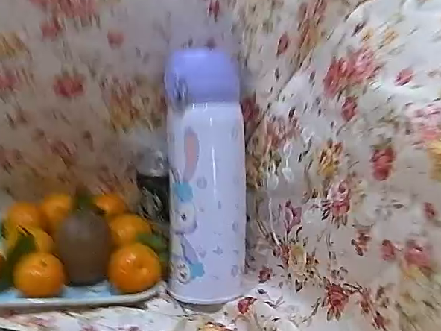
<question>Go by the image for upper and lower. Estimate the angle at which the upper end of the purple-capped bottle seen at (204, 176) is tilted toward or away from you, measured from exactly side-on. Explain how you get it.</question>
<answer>Ends: upper (196, 48); lower (201, 304)
Axis, lower to upper (right, down, forward): x=-0.02, y=-1.00, z=-0.08
Result: 6 degrees toward me</answer>
